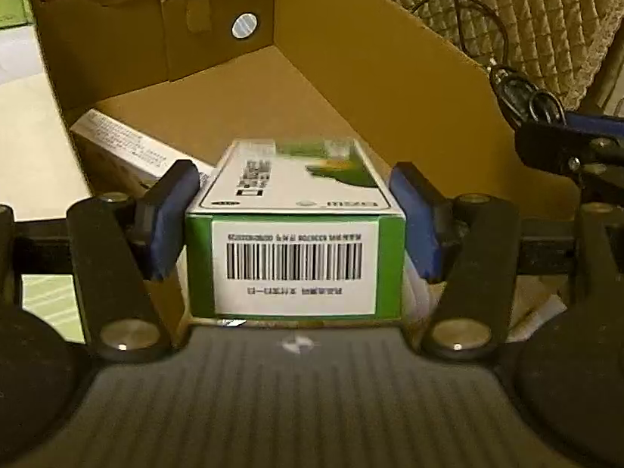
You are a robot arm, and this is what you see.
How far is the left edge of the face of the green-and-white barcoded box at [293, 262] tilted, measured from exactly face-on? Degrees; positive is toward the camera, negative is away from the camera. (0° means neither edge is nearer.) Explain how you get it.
Normal (right, down, forward): (0.06, 0.16, -0.99)
Result: 2
